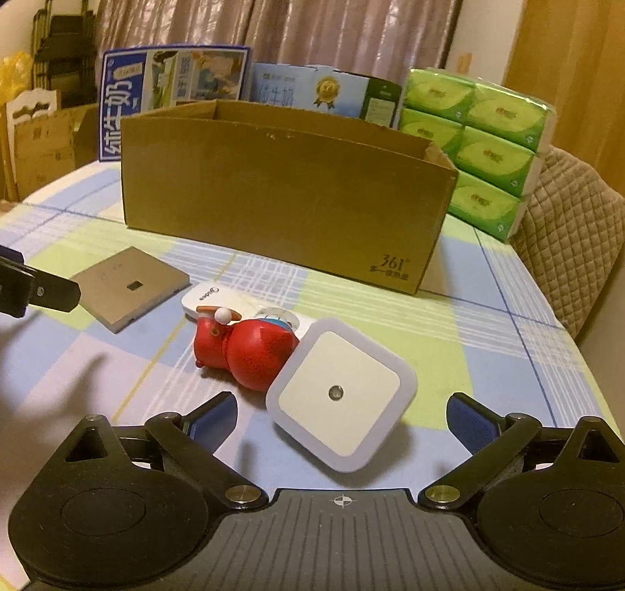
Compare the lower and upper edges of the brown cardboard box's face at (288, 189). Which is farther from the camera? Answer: The lower edge
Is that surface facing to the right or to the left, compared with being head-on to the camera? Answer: To the left
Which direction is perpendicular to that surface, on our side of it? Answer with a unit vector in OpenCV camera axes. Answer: (-0.22, 0.57, -0.79)
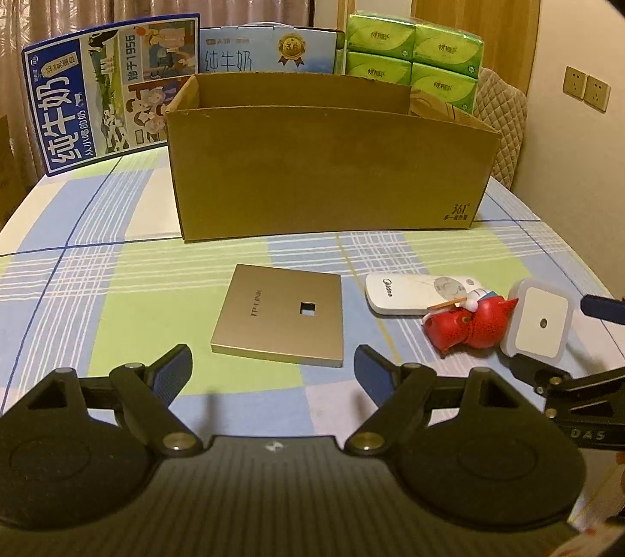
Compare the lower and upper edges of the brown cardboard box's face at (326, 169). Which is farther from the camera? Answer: The lower edge
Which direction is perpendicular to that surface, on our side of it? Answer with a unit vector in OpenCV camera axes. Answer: (0.21, 0.72, -0.67)
